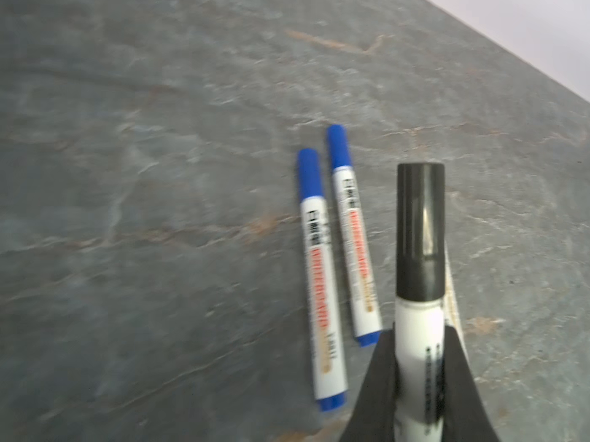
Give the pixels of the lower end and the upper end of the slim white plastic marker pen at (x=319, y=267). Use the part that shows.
(x=332, y=409) and (x=308, y=148)
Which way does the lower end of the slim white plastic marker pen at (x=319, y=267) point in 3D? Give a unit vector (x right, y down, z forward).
x=0.08, y=0.92, z=-0.38
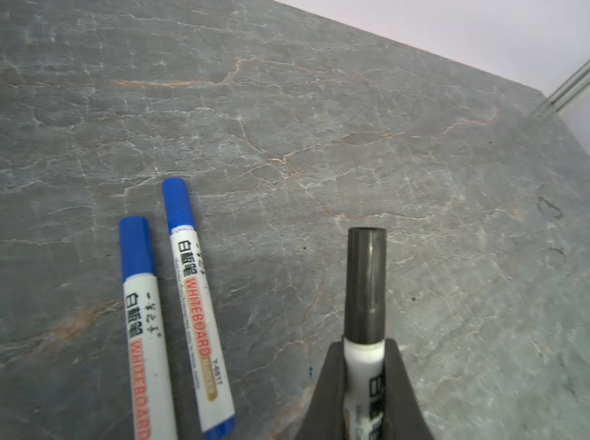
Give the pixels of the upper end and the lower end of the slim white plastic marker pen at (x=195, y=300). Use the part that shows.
(x=172, y=177) and (x=221, y=437)
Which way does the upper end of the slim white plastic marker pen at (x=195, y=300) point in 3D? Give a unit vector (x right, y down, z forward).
x=-0.32, y=-0.85, z=0.41
